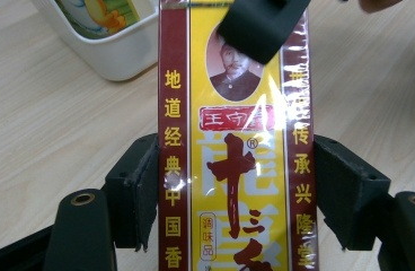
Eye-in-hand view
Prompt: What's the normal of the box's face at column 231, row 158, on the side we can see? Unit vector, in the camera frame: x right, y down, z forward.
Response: (-0.02, -0.11, -0.99)

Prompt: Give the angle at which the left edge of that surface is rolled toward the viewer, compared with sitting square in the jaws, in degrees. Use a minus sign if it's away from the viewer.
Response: 0

